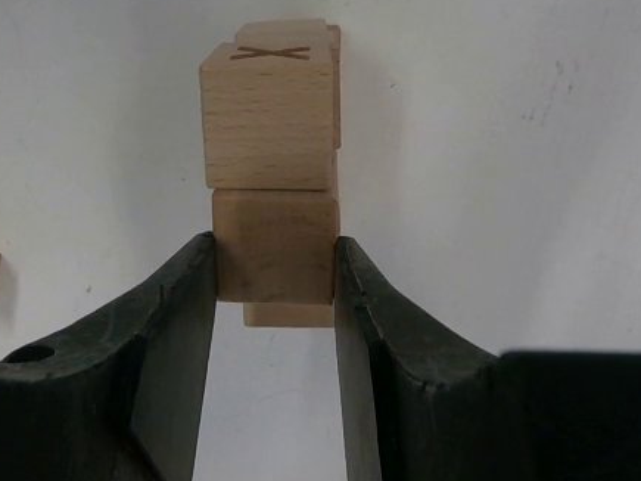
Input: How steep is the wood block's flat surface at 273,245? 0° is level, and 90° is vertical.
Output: 3°.
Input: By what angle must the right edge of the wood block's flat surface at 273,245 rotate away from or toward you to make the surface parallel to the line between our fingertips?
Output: Turn it 2° away from me.
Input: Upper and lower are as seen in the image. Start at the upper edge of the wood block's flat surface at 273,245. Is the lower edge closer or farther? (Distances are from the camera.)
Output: Farther.
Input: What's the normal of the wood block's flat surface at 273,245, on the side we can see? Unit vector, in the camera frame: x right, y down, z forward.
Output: [0.00, 0.43, -0.90]
